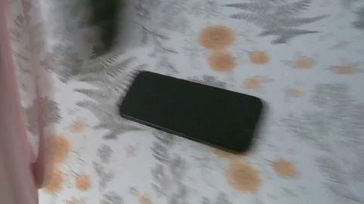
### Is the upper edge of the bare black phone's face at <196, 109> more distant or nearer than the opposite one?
more distant

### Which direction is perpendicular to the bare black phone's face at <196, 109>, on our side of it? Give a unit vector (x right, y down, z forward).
(0.01, -0.53, -0.85)

